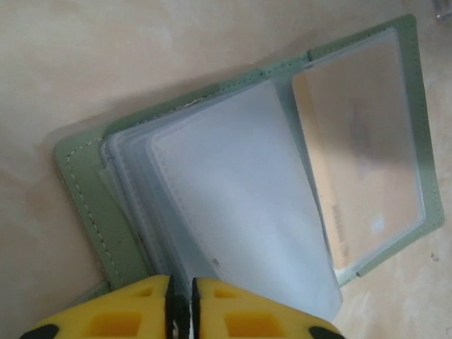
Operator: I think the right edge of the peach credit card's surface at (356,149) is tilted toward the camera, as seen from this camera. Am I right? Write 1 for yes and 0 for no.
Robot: 0
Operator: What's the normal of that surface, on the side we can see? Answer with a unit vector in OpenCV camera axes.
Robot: x=0.61, y=-0.06, z=-0.79
